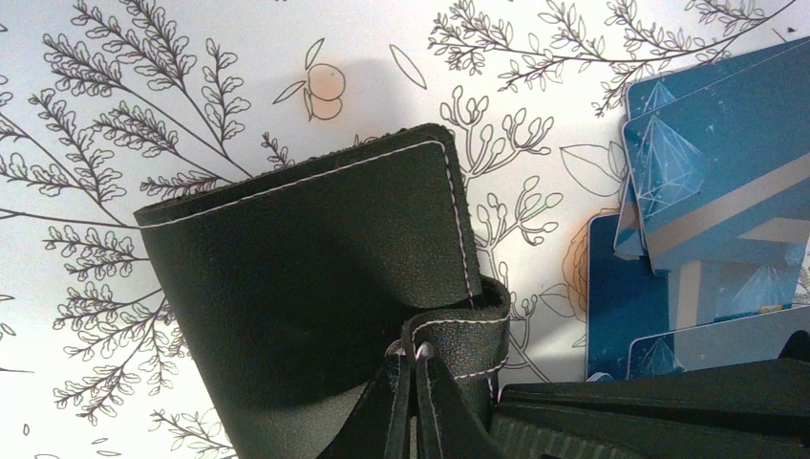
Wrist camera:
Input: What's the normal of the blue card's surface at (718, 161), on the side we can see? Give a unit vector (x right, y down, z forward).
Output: [0.25, 0.20, -0.95]
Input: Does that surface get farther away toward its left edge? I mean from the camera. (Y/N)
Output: N
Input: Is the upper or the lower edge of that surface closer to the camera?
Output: upper
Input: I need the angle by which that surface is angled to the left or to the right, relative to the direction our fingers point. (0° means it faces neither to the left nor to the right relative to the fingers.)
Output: right by 16°
